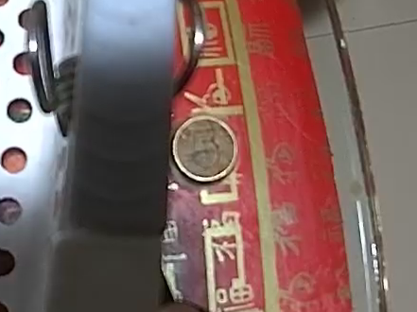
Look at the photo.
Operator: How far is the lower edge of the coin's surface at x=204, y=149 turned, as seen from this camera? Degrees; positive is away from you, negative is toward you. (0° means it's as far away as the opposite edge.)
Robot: -16
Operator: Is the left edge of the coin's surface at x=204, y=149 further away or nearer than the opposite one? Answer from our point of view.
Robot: Nearer.
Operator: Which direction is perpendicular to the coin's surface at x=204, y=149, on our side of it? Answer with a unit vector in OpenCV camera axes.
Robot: x=0.28, y=-0.26, z=-0.92
